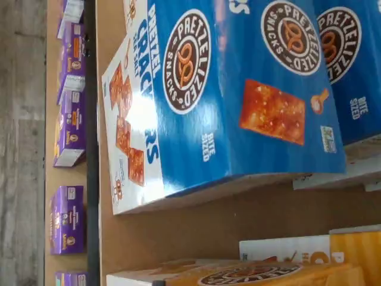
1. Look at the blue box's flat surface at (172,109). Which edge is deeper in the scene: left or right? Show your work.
Normal (right, down, forward): (-0.88, -0.03, -0.47)
Result: the left edge
